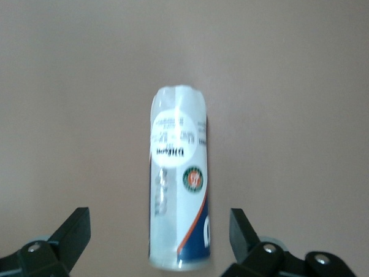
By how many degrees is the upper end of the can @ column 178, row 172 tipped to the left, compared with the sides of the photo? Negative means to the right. 0
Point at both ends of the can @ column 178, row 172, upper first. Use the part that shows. column 178, row 85 and column 177, row 270
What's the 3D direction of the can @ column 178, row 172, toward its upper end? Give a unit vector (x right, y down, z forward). (0.00, -0.98, 0.17)
